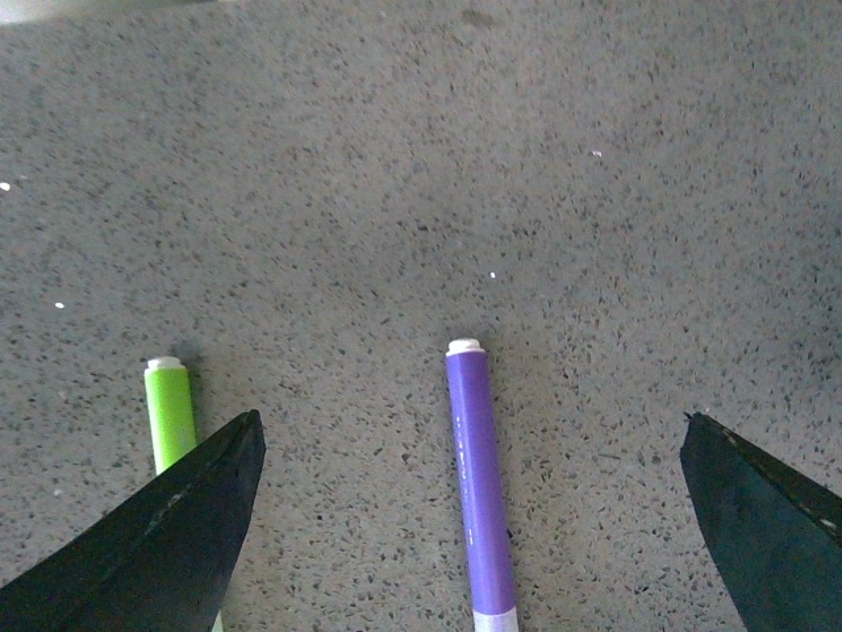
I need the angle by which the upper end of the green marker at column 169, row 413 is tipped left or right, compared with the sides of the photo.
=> Left by 5 degrees
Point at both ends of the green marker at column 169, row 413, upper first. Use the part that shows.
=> column 164, row 357 and column 174, row 470
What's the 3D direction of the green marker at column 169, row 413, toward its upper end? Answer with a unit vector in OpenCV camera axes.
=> (-0.19, -0.95, 0.23)
